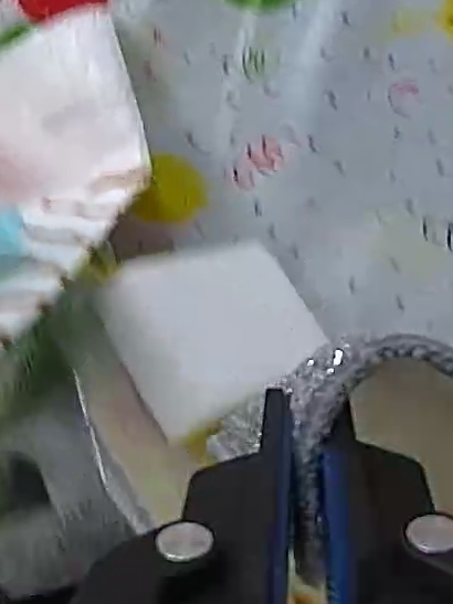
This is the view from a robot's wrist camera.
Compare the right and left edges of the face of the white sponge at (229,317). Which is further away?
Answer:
right
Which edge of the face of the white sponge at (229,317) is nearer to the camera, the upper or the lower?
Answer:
lower
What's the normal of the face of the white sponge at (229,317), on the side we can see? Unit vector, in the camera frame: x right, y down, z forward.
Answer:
x=0.55, y=-0.56, z=-0.62
